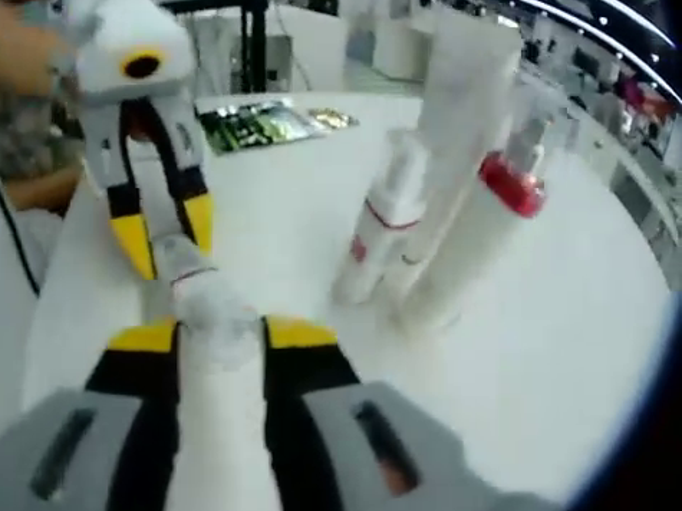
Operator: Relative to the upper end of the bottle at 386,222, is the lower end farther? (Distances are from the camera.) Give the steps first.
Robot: Ends: lower 342,306; upper 421,133
Axis, upper to lower (right, down, forward): (-0.30, 0.70, 0.65)
Result: yes
